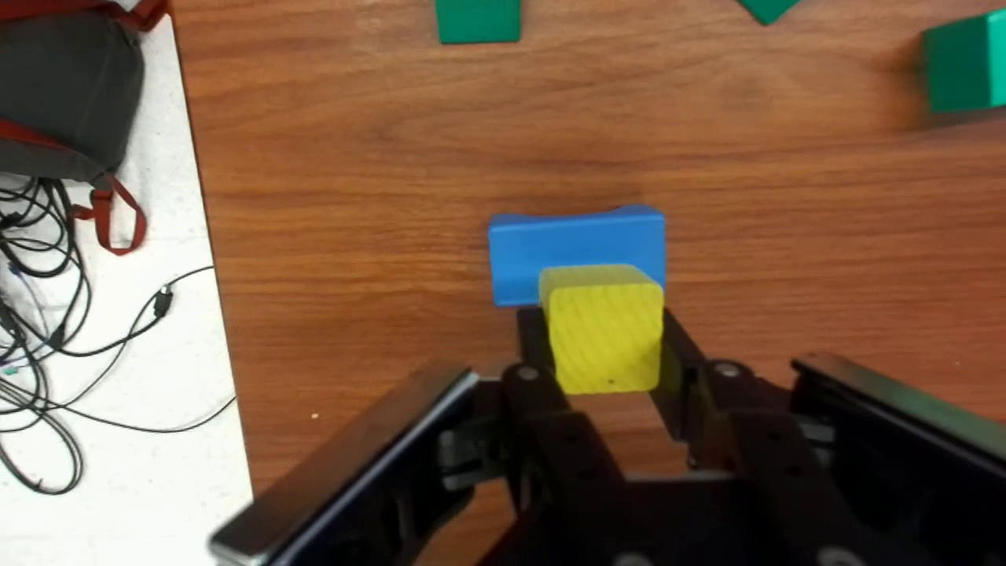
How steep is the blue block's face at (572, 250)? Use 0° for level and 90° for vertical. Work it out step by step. Normal (right, down, forward): x=-0.05, y=0.25, z=-0.97
Up: x=-0.04, y=0.25, z=-0.97
Result: 1°
